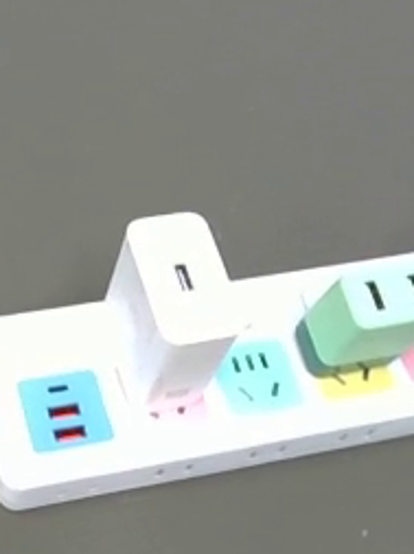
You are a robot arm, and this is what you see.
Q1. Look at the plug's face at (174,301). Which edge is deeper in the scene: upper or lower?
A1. Upper.

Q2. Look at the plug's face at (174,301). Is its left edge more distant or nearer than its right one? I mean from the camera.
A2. Nearer.

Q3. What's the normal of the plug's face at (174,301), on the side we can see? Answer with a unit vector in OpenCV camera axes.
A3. [0.28, -0.55, -0.79]

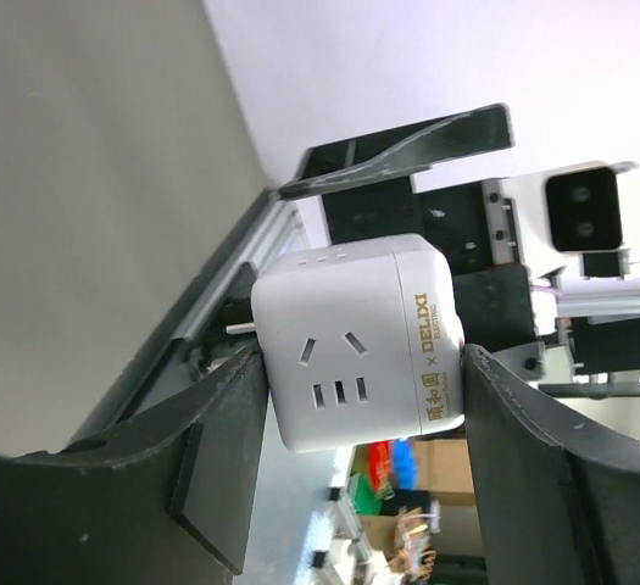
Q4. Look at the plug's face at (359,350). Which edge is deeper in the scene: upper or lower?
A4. Lower.

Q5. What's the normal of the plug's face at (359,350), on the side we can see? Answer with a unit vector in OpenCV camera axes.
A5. [-0.10, 0.17, -0.98]

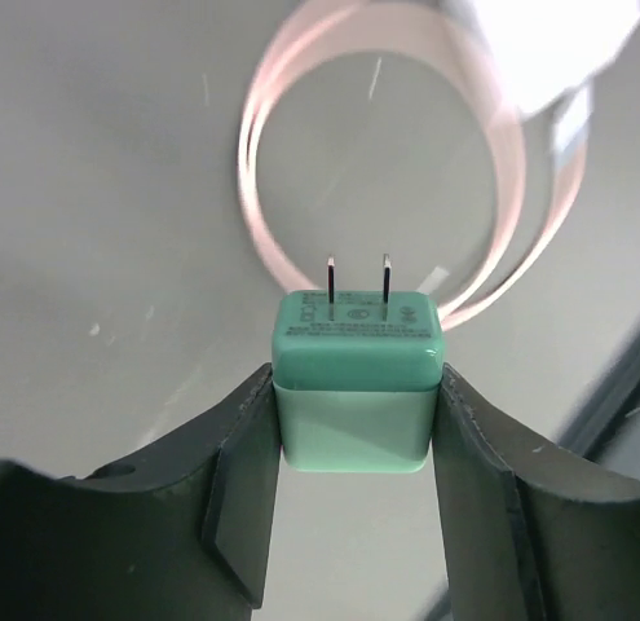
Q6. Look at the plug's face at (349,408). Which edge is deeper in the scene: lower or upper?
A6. Lower.

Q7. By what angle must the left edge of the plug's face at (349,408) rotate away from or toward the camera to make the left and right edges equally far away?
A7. Turn it toward the camera by 2 degrees.

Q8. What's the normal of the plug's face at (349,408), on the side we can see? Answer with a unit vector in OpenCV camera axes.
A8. [-0.08, 0.56, -0.83]

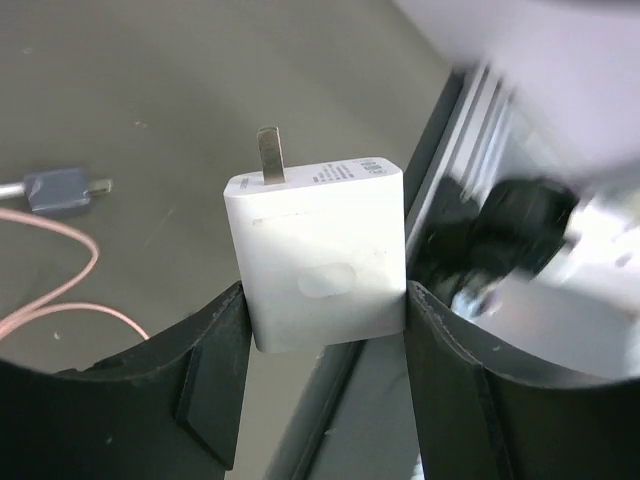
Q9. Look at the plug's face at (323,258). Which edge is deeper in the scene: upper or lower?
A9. Lower.

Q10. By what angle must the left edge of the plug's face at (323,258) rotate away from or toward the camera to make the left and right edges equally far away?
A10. Turn it away from the camera by 6 degrees.

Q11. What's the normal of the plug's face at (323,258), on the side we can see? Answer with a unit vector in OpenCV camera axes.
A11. [0.08, 0.39, -0.92]

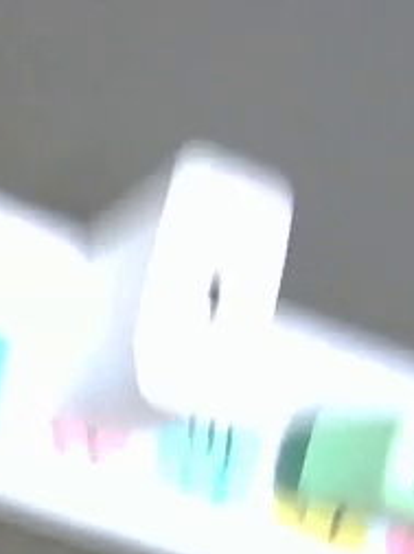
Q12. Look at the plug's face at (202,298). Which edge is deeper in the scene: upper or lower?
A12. Upper.

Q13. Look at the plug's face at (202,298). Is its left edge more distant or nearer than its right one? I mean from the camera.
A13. Nearer.

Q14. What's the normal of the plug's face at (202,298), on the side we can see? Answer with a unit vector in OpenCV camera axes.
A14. [0.53, -0.31, -0.79]

